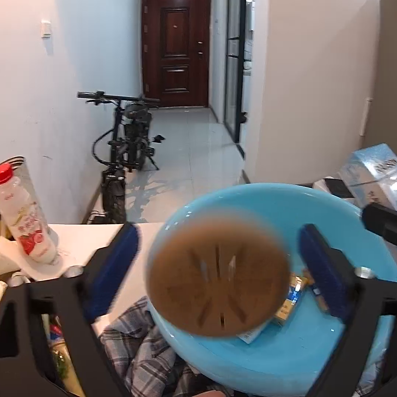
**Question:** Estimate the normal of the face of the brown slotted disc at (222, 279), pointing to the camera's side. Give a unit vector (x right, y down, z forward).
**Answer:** (-0.07, 0.09, -0.99)

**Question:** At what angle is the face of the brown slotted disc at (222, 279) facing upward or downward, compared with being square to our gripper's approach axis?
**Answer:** 19 degrees up.

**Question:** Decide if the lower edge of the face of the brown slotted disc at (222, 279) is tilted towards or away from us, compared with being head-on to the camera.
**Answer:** Away.

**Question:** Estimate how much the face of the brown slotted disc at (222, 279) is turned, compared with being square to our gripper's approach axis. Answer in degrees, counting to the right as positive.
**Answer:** 0

